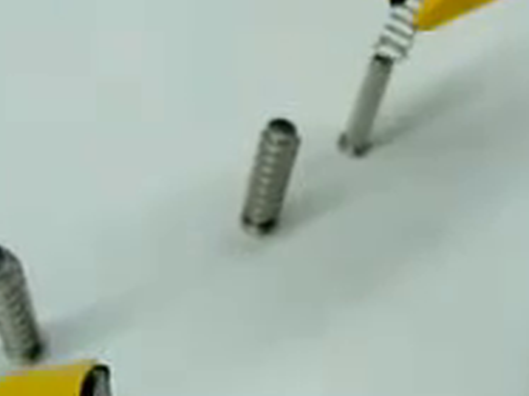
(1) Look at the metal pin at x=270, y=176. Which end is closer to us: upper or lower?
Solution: Upper
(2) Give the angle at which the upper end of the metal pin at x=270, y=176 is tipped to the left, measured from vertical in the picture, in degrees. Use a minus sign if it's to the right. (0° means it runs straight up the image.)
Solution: -15
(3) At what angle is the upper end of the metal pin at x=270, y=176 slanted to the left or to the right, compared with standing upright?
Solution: 1 degree right
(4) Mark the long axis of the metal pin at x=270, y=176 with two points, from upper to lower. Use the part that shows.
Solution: x=285, y=119 and x=255, y=233
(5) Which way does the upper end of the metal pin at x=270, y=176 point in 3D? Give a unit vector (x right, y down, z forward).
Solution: x=0.17, y=-0.67, z=-0.73
